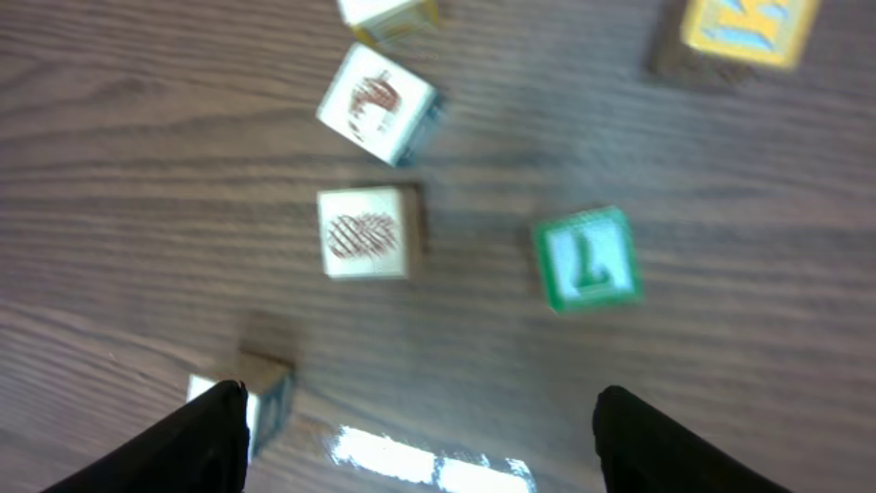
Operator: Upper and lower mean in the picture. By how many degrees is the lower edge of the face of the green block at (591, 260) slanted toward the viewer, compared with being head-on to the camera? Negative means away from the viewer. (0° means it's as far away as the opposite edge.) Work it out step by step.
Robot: Normal (right, down, forward): (-0.16, 0.10, -0.98)
Result: -8
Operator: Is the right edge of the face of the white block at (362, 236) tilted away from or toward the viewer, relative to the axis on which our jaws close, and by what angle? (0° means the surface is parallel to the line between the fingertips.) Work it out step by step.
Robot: Normal (right, down, forward): (-0.15, 0.13, -0.98)
Line between the fingertips: (1.00, 0.01, 0.00)
Result: Toward the viewer by 9 deg
